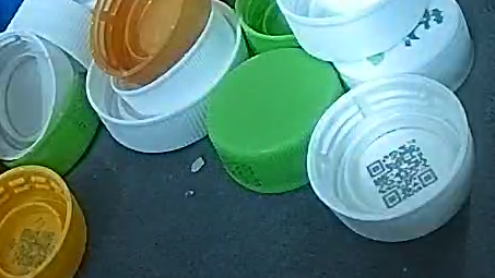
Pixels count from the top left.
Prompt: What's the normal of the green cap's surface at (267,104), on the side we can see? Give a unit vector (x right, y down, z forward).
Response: x=-0.42, y=-0.60, z=-0.68

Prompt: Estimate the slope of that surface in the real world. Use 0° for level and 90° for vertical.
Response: 4 degrees.

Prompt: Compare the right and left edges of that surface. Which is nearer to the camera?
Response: Right.

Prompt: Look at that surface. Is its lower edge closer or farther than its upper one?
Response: Closer.

